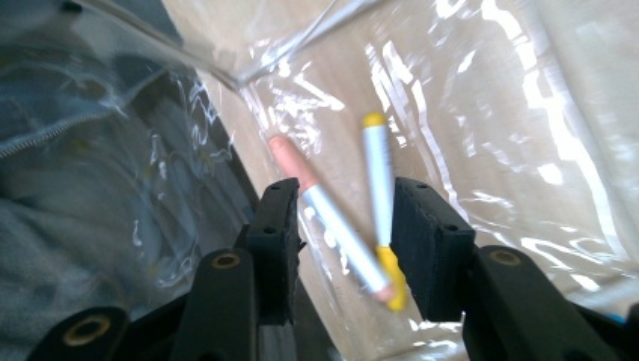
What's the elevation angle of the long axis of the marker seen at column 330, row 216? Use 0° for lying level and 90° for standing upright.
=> 1 degree.
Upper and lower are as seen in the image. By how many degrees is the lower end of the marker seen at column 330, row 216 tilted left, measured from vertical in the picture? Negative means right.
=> -35
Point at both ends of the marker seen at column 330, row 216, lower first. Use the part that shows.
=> column 390, row 300 and column 274, row 137
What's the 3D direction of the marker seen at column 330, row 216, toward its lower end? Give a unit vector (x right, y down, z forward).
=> (0.58, 0.81, -0.06)
